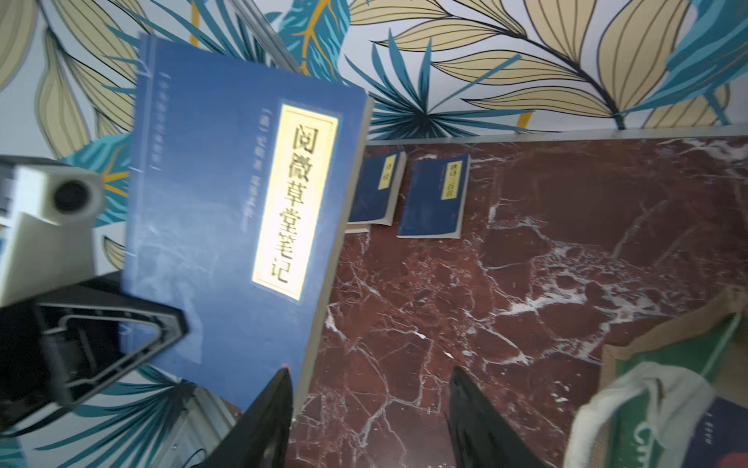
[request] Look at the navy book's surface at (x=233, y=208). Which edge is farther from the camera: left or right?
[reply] Left
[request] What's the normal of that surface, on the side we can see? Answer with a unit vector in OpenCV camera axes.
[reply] [-0.17, 0.18, -0.97]
